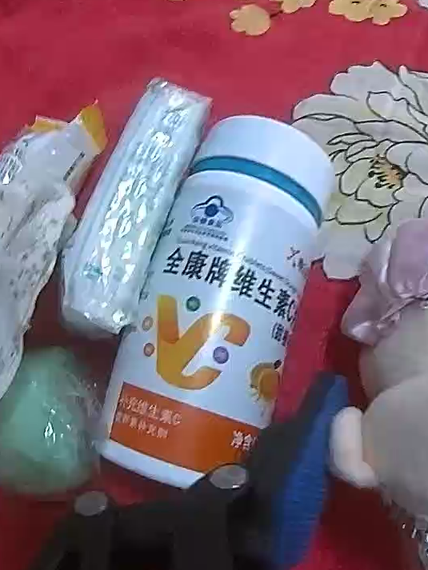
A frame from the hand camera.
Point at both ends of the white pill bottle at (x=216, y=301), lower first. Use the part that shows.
(x=163, y=483) and (x=289, y=125)
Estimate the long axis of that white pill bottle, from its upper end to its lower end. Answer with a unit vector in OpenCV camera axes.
(-0.35, 0.90, -0.27)
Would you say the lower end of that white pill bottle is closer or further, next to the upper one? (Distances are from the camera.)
closer
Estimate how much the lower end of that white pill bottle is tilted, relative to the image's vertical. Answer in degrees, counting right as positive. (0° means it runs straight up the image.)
-19
